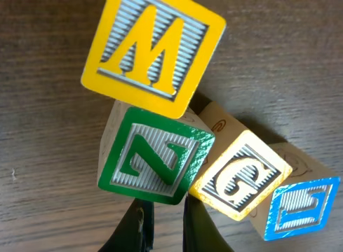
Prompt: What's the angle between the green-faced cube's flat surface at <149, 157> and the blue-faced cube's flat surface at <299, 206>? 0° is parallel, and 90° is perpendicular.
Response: 2°.

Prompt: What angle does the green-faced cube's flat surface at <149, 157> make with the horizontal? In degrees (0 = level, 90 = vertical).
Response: 4°.

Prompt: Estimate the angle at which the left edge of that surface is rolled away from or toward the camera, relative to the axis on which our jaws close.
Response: 8° toward.

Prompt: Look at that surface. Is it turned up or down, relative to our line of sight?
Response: Down.

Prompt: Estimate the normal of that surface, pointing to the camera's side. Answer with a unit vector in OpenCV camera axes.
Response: [0.18, 0.34, -0.92]

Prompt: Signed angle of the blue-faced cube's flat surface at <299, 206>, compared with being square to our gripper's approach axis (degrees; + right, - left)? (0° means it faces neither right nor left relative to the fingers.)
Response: 10

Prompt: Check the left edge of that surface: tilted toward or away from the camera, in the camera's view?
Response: Toward.

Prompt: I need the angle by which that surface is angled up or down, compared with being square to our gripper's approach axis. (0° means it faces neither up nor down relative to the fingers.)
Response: 5° up.

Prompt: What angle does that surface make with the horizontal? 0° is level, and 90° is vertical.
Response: 3°.

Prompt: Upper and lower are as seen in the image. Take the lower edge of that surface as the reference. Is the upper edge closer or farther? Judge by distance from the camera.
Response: Closer.

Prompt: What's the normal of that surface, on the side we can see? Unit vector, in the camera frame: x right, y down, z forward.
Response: [0.21, 0.35, -0.91]

